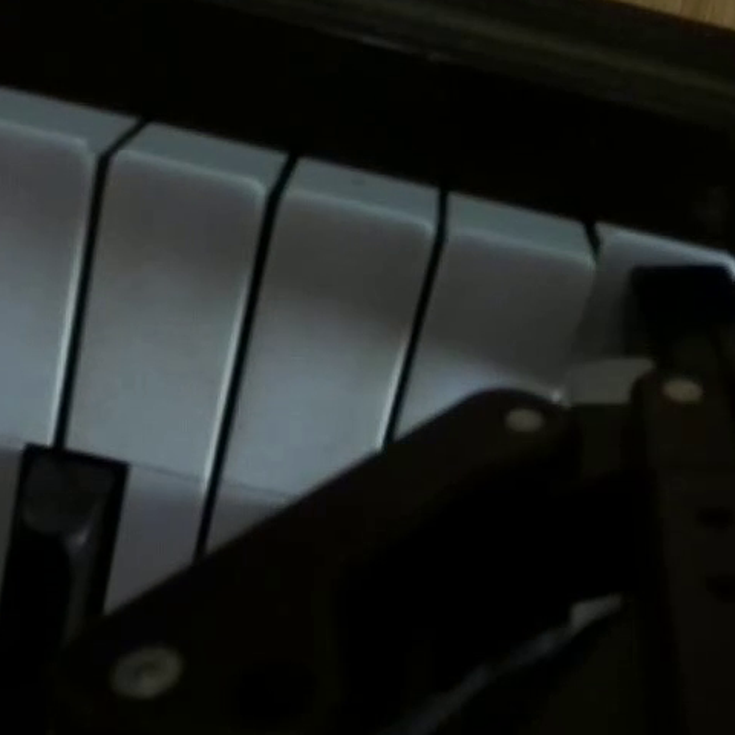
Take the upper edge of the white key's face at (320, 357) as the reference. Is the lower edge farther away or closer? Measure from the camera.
farther away
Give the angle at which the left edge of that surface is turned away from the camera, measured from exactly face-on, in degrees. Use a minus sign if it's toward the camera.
7
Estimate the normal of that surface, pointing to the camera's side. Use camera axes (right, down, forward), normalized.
(-0.07, 0.43, -0.90)
